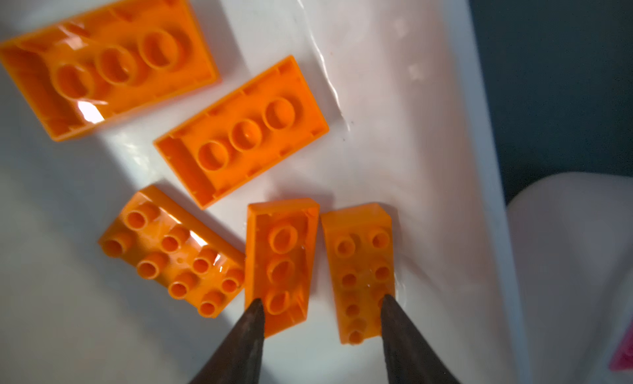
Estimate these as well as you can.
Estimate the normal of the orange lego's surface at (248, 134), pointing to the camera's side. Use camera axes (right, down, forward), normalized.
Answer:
[0.14, 0.30, -0.94]
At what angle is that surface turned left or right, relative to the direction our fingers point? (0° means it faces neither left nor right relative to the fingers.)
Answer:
8 degrees right.
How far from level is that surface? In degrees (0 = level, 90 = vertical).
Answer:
0 degrees.
